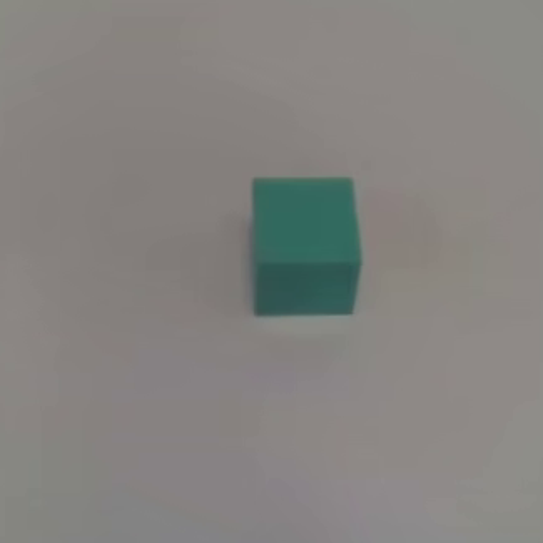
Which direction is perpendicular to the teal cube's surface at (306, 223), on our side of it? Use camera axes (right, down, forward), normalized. x=0.03, y=-0.53, z=-0.85
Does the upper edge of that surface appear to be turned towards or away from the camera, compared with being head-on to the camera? Away from the camera
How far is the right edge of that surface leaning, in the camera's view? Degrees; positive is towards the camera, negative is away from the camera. -4
